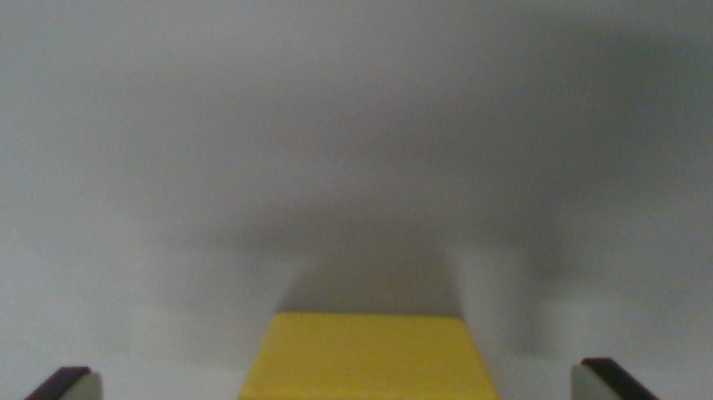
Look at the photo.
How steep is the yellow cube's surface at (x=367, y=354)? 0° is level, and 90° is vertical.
89 degrees
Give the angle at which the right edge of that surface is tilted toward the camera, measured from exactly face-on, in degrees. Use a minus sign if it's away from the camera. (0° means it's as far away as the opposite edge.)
-5
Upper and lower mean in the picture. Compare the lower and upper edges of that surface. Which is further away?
upper
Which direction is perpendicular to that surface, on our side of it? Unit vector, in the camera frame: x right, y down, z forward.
[0.03, -0.98, -0.17]
